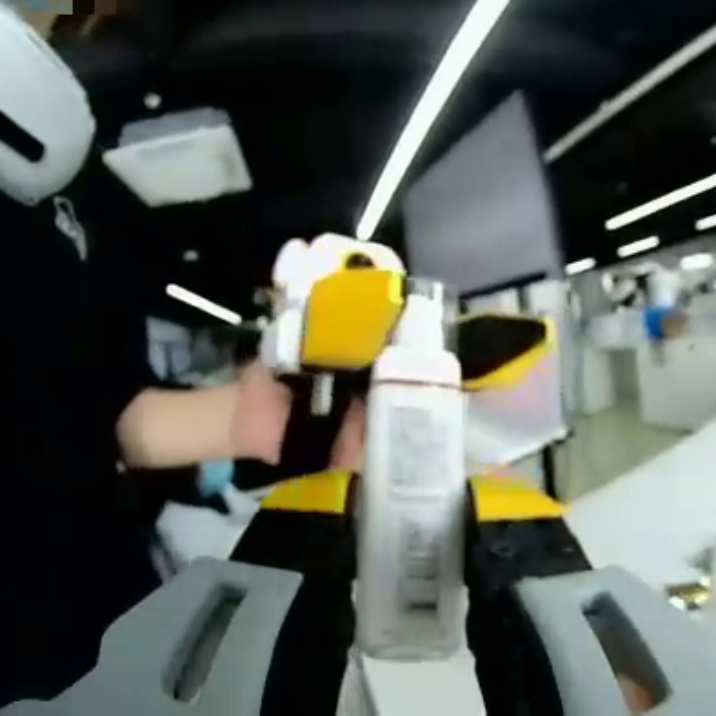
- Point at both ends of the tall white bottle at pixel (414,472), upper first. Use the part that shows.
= (421,279) and (406,659)
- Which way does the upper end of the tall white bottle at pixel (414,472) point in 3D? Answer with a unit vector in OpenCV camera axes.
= x=0.13, y=-0.83, z=0.54
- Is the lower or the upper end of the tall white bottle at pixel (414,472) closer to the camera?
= lower
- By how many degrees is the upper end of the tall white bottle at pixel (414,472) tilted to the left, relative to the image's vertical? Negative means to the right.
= -2
